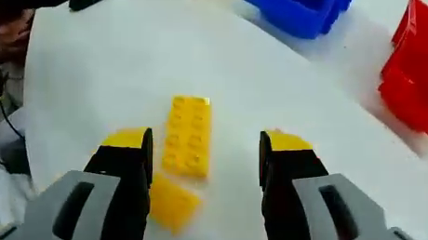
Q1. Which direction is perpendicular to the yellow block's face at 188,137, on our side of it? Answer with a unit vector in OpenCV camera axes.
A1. x=-0.05, y=-0.41, z=-0.91

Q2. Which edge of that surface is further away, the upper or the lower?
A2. Upper.

